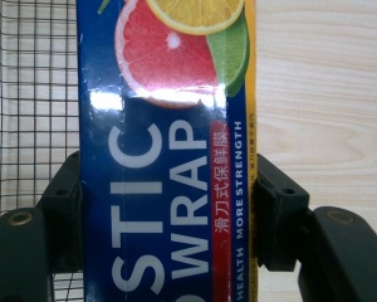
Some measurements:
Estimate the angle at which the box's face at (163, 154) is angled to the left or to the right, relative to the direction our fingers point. to the left by 2°
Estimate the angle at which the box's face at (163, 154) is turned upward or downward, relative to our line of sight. downward by 1°
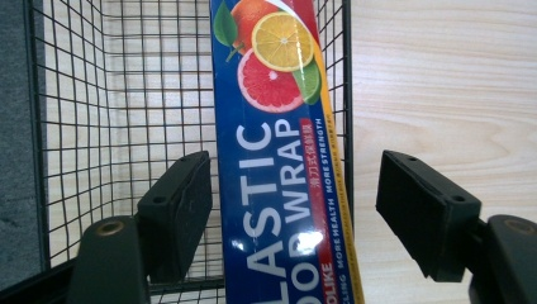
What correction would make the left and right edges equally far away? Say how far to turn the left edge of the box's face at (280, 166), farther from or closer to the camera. turn it farther from the camera by 7°
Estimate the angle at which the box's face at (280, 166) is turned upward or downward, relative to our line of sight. upward by 12°
